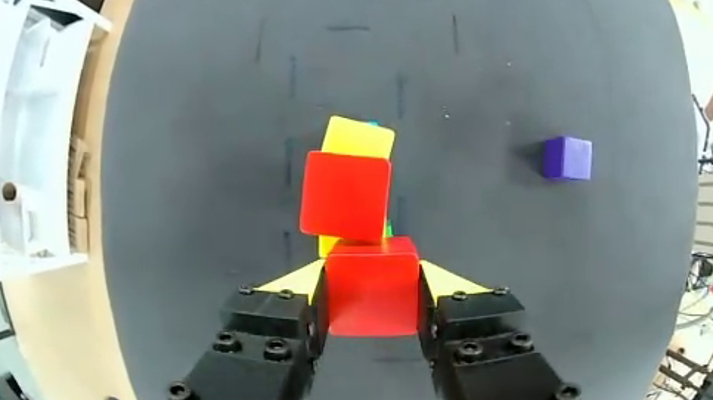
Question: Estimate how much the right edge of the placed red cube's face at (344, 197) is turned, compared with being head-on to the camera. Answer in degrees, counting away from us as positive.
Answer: -3

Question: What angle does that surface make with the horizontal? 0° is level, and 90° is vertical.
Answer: 2 deg

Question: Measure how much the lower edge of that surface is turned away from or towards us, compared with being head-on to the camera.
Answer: 3 deg away

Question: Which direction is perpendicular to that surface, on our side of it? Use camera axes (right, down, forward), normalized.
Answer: (-0.02, 0.05, -1.00)

